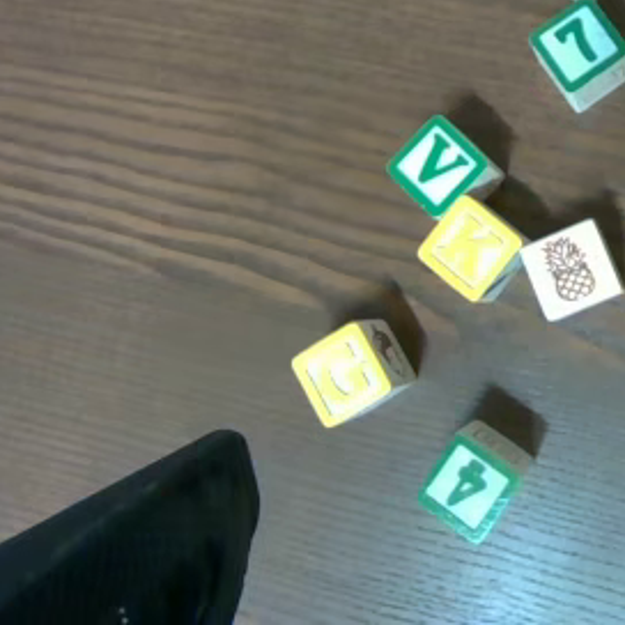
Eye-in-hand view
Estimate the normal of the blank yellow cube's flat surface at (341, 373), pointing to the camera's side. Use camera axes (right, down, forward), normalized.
[-0.43, 0.02, -0.90]
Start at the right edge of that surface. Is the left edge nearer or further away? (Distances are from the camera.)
further away
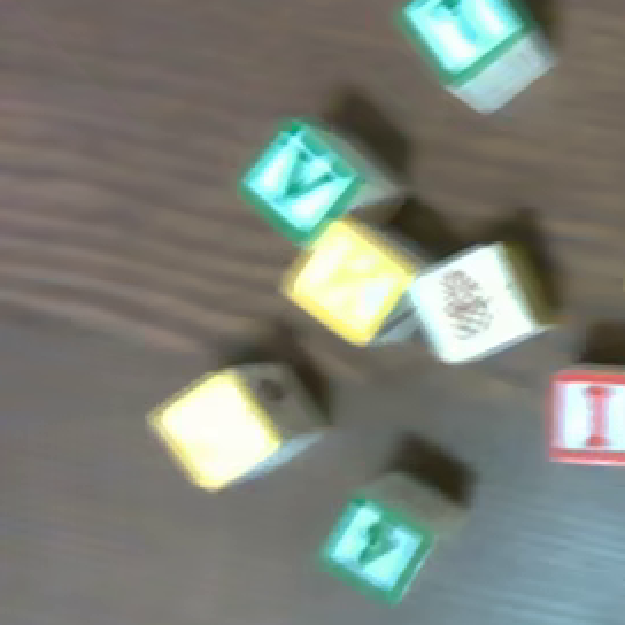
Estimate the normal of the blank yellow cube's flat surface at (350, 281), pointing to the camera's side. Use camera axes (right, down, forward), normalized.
[-0.48, 0.04, -0.88]
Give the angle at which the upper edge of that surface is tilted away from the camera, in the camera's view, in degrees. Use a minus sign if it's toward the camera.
0
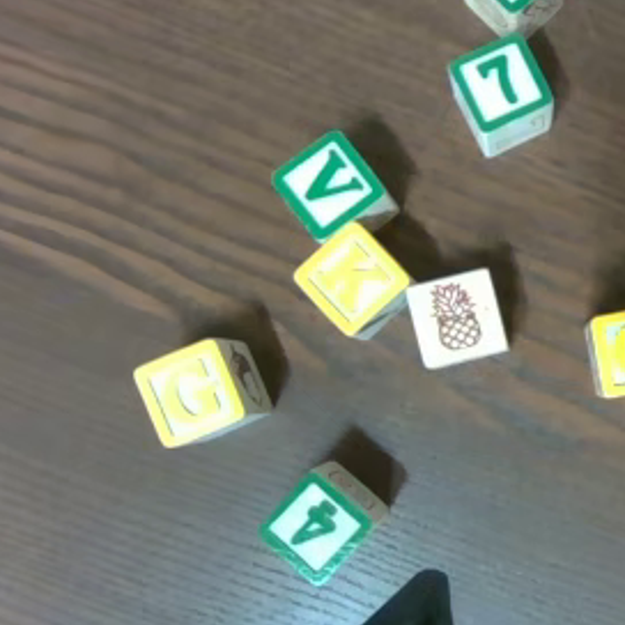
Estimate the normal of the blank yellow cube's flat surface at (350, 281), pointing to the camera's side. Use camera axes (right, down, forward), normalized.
[-0.27, -0.07, -0.96]
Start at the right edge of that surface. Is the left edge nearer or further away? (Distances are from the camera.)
further away
